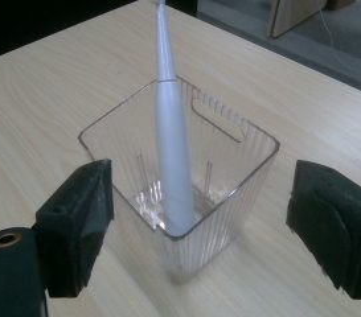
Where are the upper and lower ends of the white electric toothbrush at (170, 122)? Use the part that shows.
(160, 0) and (180, 234)

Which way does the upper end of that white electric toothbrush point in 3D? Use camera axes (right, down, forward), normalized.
(-0.08, -1.00, -0.05)

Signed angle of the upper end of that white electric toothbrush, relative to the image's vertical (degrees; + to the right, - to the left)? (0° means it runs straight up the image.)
-5

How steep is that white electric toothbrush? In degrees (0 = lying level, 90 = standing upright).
42 degrees

